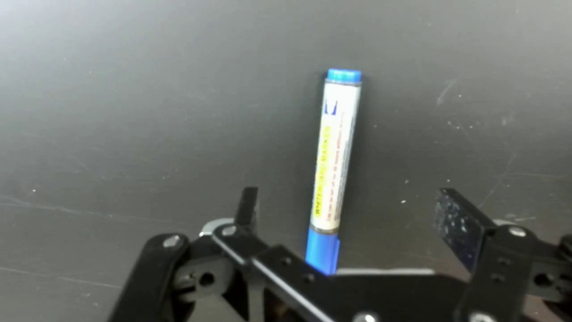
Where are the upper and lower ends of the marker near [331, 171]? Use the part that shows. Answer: [343, 69] and [319, 273]
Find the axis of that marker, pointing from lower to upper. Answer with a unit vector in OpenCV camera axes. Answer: x=0.06, y=-0.93, z=-0.36
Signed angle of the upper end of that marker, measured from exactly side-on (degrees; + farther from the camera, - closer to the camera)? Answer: -25
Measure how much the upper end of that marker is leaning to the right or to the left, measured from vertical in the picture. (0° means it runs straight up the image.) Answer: 7° right
